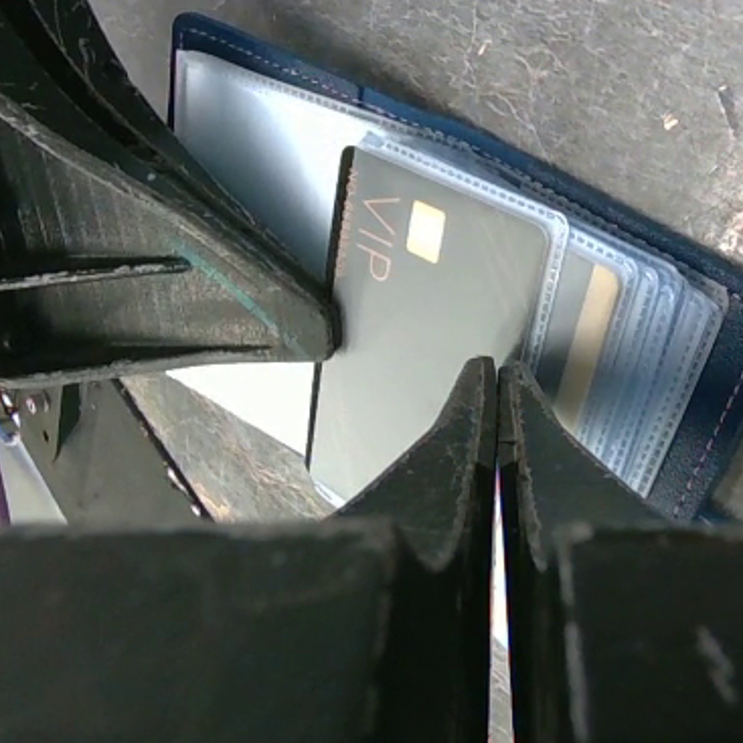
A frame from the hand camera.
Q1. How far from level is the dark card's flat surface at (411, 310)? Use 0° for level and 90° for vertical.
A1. 5 deg

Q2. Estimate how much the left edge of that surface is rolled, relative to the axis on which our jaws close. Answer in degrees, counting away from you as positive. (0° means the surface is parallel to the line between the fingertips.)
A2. 36

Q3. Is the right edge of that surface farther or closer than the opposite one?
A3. closer

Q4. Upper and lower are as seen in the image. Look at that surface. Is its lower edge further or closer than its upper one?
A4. further

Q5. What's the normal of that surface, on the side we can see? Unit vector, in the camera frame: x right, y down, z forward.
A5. (-0.71, 0.29, -0.65)

